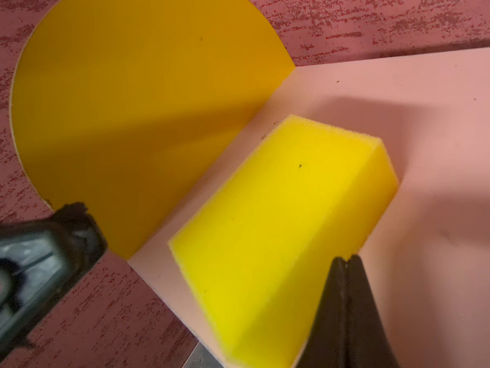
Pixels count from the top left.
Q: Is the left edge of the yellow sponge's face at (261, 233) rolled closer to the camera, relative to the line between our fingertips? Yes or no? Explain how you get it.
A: Normal (right, down, forward): [-0.57, -0.60, -0.56]
Line between the fingertips: [0.95, 0.03, -0.32]
Result: No
